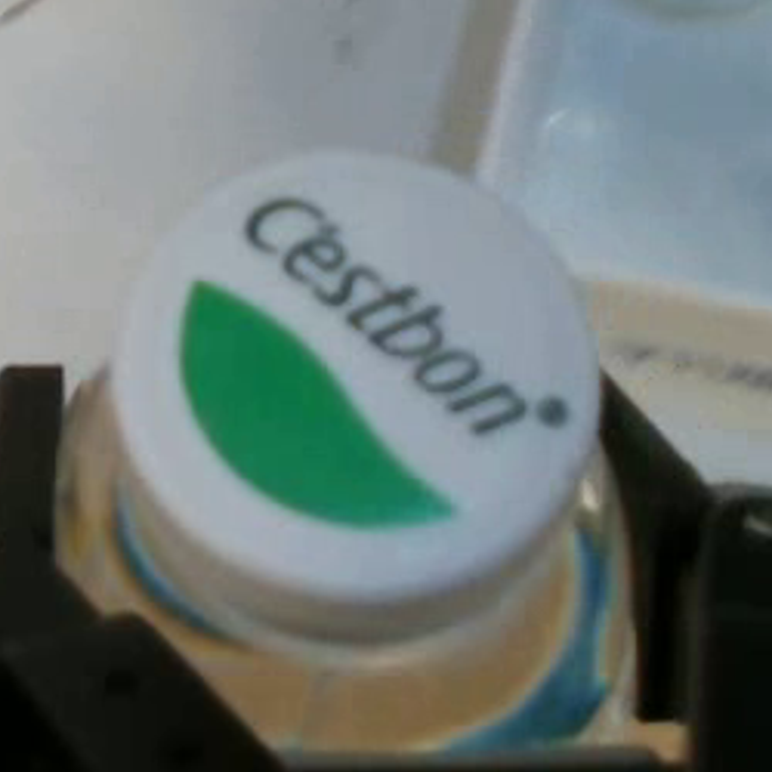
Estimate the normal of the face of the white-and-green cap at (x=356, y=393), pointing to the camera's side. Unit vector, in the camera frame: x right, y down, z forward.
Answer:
x=0.00, y=-0.50, z=-0.86
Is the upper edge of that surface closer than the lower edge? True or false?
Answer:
False.
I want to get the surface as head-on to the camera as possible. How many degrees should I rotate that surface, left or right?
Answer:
Turn it right by 1°.
